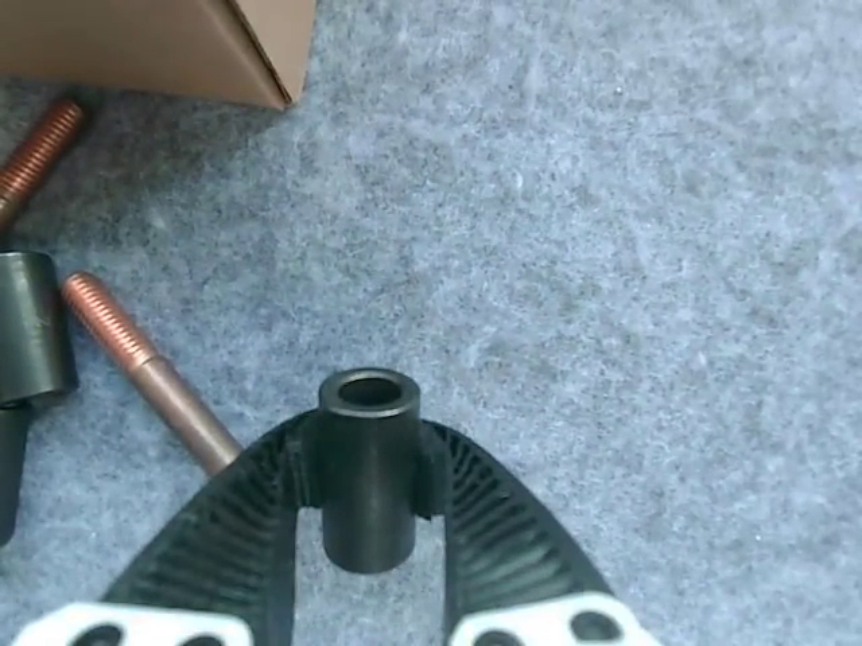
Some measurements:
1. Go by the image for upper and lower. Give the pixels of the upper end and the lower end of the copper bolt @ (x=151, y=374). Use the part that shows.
(x=70, y=276) and (x=227, y=465)
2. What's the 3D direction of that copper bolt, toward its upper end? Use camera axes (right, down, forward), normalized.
x=-0.67, y=-0.74, z=0.08
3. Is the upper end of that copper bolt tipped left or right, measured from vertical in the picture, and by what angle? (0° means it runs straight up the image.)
40° left.
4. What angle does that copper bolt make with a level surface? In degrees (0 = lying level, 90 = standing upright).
3°.
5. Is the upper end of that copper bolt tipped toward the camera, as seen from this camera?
No.
